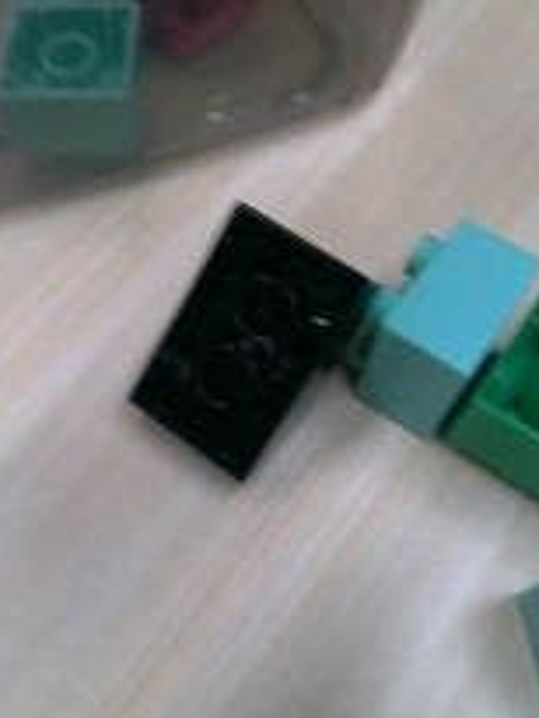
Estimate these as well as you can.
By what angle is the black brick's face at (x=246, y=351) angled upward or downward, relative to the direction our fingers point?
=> Upward by 11°.
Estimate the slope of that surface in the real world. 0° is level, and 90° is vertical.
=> 34°.
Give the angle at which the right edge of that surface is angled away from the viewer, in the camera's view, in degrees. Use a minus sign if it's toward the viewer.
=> -15
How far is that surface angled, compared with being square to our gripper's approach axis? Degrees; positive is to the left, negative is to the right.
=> 19
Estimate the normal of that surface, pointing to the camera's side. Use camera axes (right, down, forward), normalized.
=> (-0.23, 0.04, -0.97)
